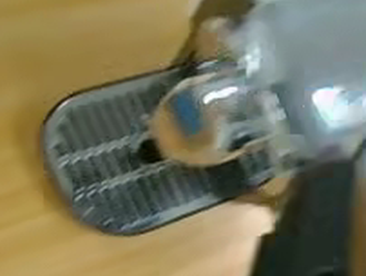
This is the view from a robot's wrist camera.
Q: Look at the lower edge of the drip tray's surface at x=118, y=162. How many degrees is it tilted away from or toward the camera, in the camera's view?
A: toward by 1°
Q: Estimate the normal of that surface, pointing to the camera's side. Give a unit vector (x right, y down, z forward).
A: x=0.15, y=-0.06, z=-0.99
